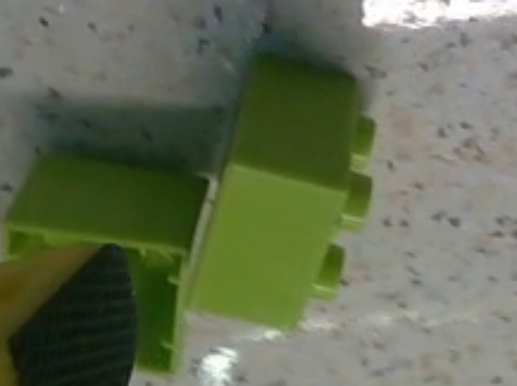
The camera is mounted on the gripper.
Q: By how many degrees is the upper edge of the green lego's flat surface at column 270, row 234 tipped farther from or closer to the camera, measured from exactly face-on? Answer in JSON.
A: {"direction": "closer", "degrees": 40}
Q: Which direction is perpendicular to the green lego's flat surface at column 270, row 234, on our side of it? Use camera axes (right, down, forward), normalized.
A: (-0.14, 0.61, -0.78)
